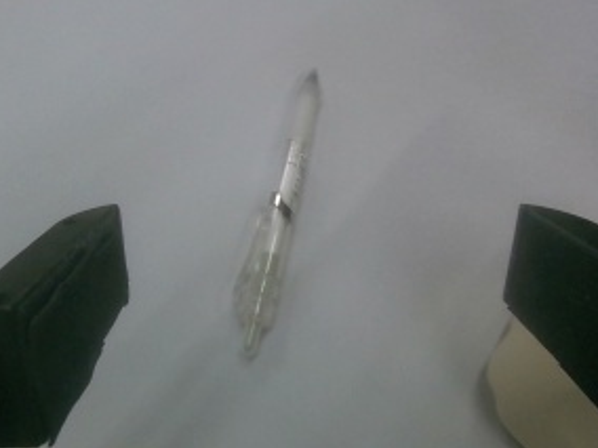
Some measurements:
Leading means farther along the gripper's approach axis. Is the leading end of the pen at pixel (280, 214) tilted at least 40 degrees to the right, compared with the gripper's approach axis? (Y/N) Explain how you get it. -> Ends: upper (320, 76); lower (239, 354)
Axis, lower to upper (right, down, forward): [0.21, -0.81, 0.55]
Fingers: [-0.06, -0.37, 0.93]
Result: N
